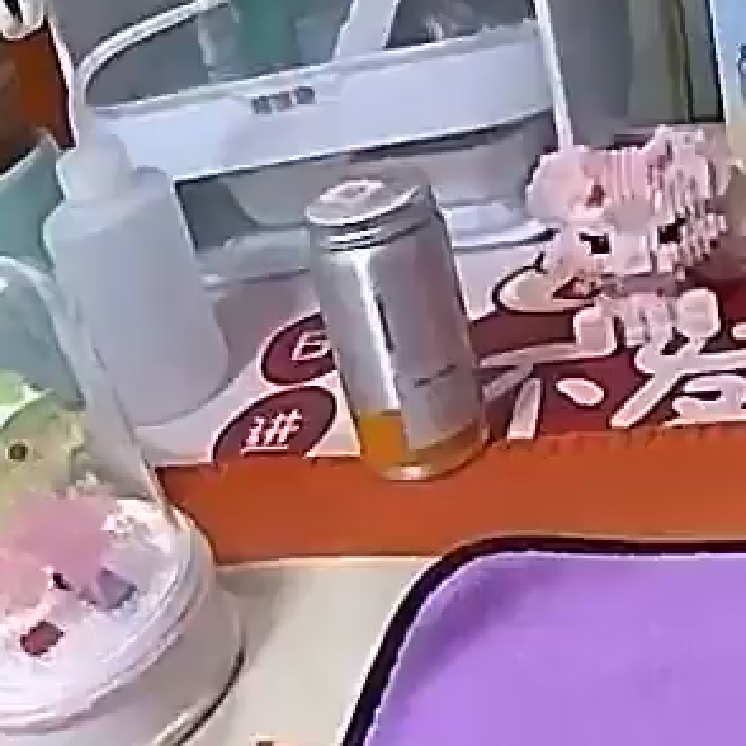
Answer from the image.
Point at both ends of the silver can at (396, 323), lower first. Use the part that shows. (435, 473) and (359, 172)
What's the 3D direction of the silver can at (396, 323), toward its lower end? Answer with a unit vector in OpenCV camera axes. [0.26, 0.88, 0.39]
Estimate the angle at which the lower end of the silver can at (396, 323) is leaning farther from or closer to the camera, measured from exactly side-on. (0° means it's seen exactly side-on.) 22° farther from the camera
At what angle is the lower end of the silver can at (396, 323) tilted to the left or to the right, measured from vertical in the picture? 14° to the right
